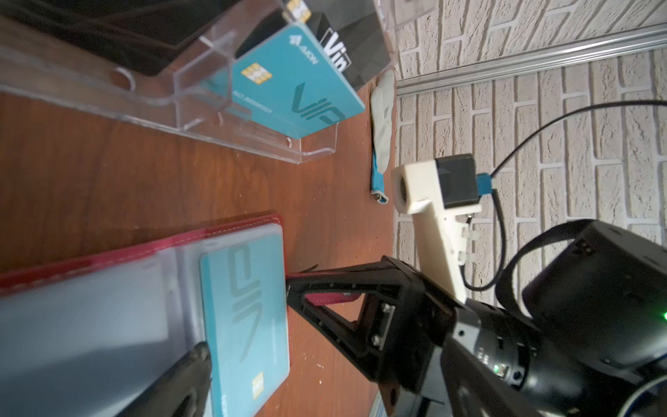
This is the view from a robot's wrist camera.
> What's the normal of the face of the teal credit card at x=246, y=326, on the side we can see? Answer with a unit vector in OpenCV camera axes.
x=0.91, y=-0.03, z=-0.42
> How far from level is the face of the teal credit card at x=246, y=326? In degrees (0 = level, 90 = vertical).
3 deg
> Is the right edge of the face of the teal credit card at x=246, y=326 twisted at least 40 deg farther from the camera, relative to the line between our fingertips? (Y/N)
Y
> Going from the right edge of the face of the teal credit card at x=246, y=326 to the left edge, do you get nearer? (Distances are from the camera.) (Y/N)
Y
